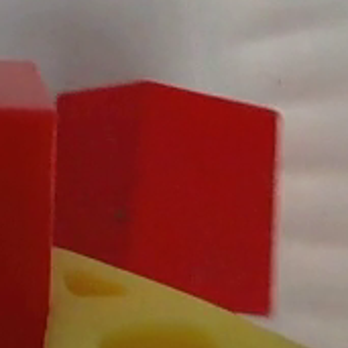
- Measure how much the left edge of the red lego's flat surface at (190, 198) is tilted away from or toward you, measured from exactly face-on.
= 37° toward
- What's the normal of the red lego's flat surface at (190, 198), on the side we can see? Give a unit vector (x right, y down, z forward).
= x=0.59, y=-0.01, z=-0.81
